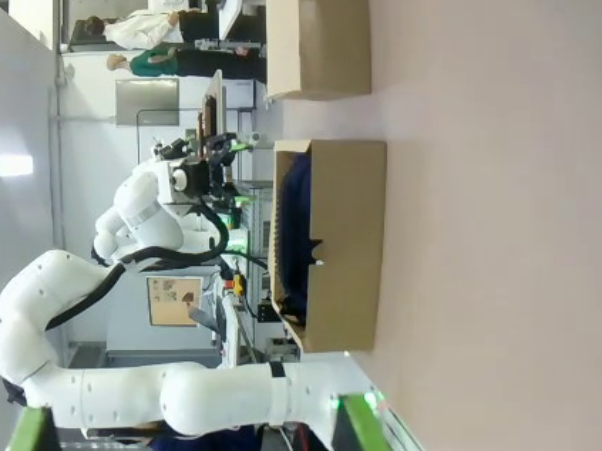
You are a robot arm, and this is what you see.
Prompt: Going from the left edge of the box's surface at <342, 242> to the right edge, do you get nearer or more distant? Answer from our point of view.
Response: More distant.

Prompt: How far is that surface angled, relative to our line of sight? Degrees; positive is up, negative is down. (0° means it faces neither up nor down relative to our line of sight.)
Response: -13

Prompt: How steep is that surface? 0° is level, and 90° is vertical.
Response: 89 deg.

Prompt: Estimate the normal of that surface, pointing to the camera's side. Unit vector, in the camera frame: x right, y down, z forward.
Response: x=0.25, y=0.18, z=-0.95

